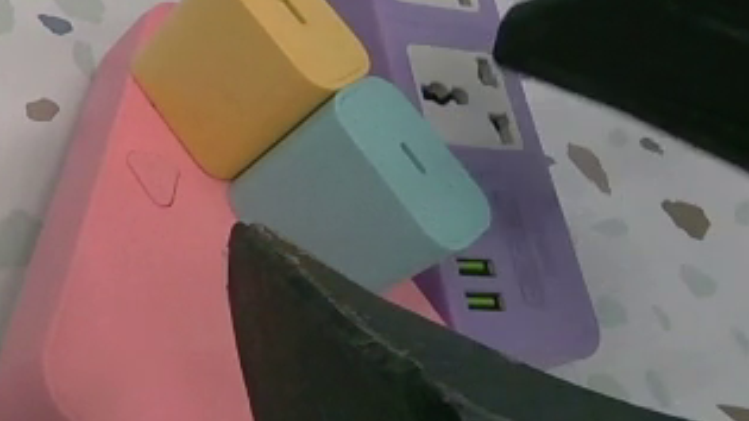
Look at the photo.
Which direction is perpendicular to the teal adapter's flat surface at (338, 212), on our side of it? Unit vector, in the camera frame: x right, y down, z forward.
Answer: x=-0.40, y=0.38, z=-0.84
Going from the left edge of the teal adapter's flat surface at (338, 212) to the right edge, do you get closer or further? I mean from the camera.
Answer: Closer
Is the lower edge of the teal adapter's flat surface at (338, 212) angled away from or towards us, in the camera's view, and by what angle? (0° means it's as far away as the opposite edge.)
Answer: Away from us by 25 degrees
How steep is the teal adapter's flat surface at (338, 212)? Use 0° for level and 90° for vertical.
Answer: 76 degrees
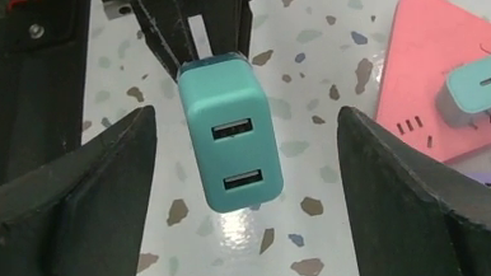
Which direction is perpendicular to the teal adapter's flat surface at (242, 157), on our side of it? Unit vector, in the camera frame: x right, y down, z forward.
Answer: x=0.15, y=0.40, z=-0.90
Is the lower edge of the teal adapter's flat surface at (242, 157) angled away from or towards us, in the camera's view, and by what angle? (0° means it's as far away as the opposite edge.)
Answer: Away from us by 26 degrees
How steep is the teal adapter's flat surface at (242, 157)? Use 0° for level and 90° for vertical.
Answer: 50 degrees
